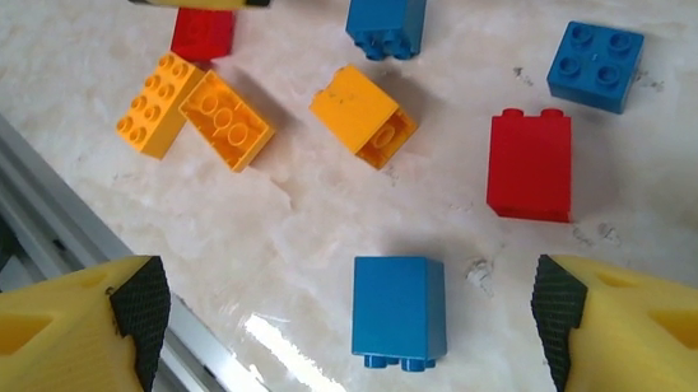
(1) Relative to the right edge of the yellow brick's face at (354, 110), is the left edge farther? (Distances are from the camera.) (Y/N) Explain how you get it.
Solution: Normal (right, down, forward): (-0.42, -0.20, -0.89)
Result: Y
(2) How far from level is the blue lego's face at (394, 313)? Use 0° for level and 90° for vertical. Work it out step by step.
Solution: Normal (right, down, forward): (-0.41, -0.20, -0.89)
Up: (-0.41, -0.19, -0.89)
Result: 0 degrees.
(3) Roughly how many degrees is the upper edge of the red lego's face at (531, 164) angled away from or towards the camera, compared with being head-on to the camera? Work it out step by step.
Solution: Normal (right, down, forward): (-0.41, -0.18, -0.89)
Result: 14 degrees away from the camera.
